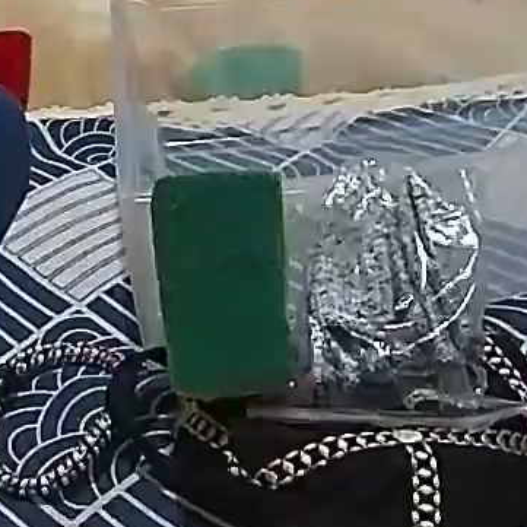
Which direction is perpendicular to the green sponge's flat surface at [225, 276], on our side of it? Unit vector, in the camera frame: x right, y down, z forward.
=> [0.04, -0.09, -1.00]
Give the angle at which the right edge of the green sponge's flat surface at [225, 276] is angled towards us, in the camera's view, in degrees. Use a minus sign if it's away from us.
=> 0
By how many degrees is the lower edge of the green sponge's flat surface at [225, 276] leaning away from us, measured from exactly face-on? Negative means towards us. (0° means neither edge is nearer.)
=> -4
